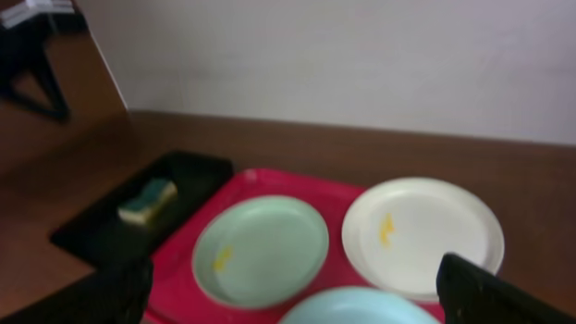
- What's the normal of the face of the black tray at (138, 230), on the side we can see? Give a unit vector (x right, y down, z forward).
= x=-0.16, y=-0.82, z=-0.55
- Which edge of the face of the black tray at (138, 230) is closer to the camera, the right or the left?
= The right edge
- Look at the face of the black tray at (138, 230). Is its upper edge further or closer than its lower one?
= Further
